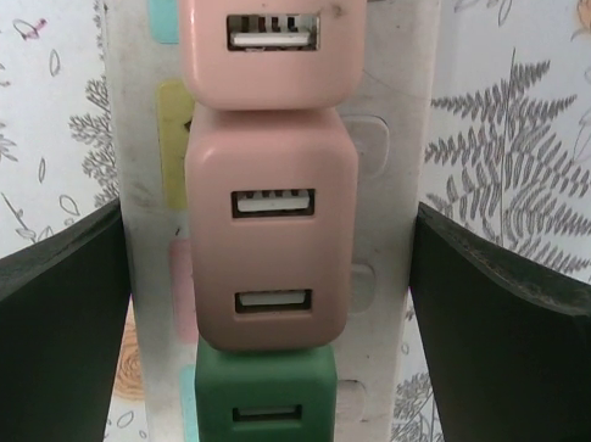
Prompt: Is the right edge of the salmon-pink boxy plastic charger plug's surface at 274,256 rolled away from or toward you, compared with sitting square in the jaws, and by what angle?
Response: away from me by 1°

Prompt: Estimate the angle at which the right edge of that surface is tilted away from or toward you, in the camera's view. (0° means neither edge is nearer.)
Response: 0°

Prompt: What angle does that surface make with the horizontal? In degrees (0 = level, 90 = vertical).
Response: 9°

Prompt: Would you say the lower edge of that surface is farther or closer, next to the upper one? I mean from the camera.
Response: farther

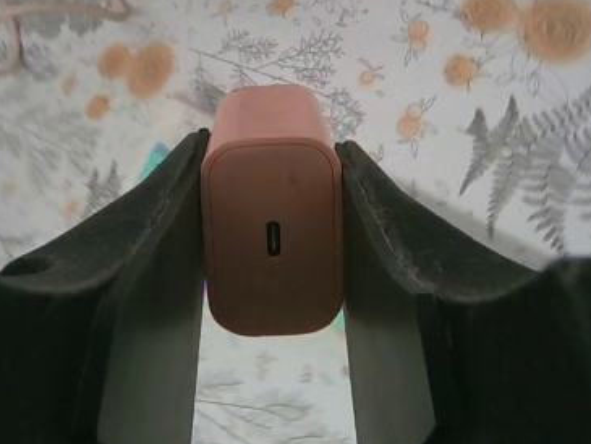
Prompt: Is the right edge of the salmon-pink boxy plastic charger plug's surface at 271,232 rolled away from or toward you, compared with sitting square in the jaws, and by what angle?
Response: away from me by 4°

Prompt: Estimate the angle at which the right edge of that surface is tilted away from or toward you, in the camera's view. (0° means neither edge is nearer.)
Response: away from me by 3°

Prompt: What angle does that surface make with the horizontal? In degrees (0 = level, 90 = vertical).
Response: 45°

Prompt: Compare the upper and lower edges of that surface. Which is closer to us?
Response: the upper edge

